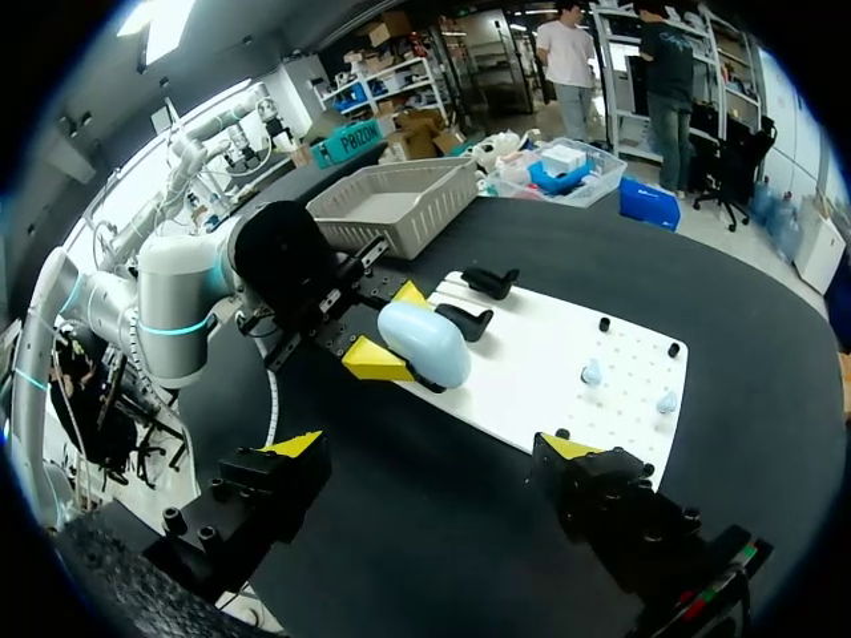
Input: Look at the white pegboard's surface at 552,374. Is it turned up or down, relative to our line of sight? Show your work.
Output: Normal (right, down, forward): [-0.31, -0.63, -0.72]
Result: up
